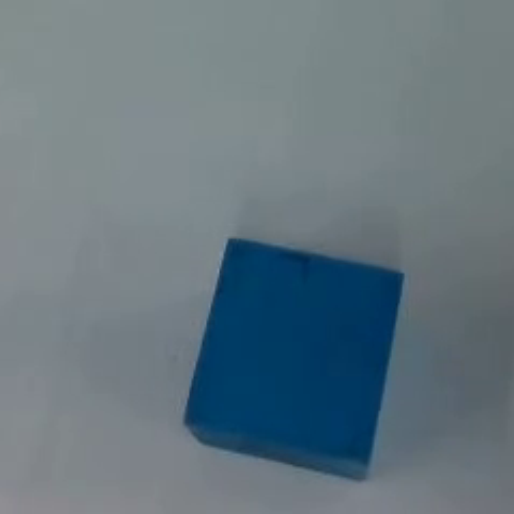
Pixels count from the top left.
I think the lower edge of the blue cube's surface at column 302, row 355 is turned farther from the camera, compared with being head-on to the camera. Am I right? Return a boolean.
false
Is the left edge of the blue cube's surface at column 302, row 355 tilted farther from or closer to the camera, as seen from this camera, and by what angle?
farther by 1°
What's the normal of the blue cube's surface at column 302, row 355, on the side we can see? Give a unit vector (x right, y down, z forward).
(-0.06, -0.26, -0.96)
